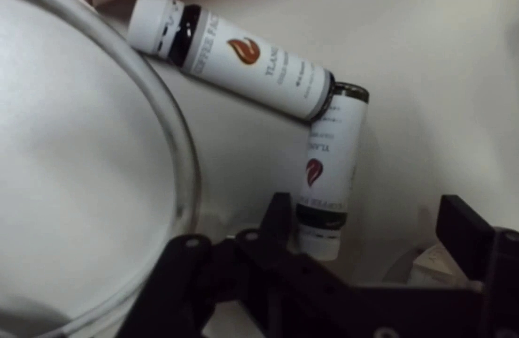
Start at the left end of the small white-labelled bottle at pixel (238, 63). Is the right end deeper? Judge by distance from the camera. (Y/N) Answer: Y
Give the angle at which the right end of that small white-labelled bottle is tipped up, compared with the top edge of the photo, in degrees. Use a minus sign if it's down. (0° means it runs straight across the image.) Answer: -24
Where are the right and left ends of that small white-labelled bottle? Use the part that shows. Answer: (329, 104) and (131, 15)
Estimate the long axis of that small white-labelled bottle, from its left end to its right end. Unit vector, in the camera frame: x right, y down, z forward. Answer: (0.90, 0.28, 0.34)
